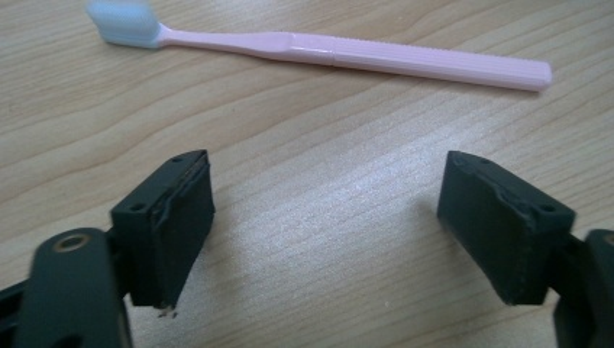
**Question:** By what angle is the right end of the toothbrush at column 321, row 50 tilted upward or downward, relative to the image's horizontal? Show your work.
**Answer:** Ends: right column 553, row 76; left column 89, row 27
Result: 6 degrees downward.

